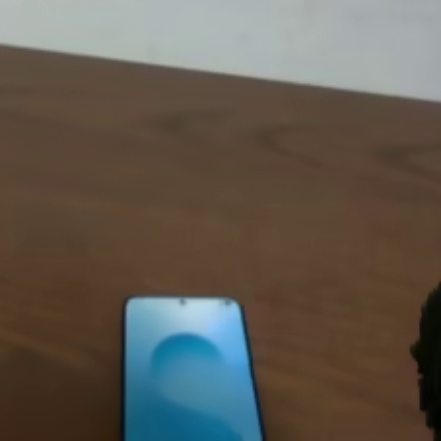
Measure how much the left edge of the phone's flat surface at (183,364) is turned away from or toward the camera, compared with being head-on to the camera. toward the camera by 7 degrees
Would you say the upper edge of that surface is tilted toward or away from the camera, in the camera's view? away from the camera
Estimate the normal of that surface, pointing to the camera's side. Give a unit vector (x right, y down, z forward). [0.14, -0.71, -0.70]
